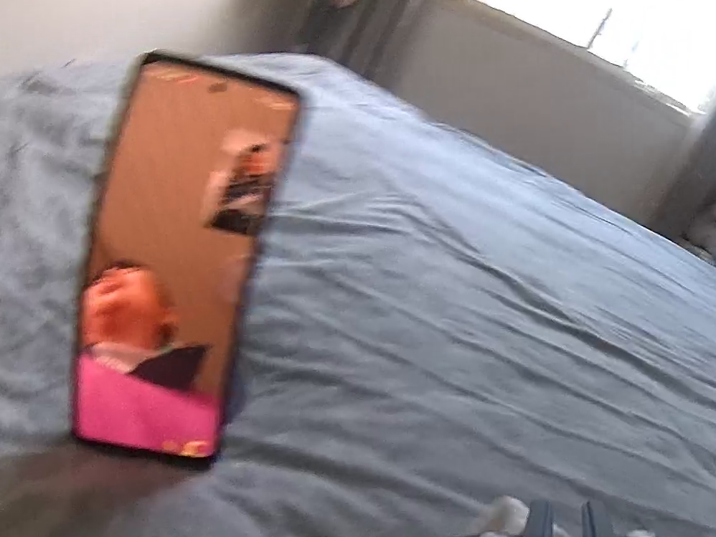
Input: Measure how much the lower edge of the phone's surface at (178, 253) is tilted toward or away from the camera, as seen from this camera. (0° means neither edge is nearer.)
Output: away from the camera by 11°
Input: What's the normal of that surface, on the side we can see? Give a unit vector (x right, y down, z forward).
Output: (0.25, 0.24, -0.94)
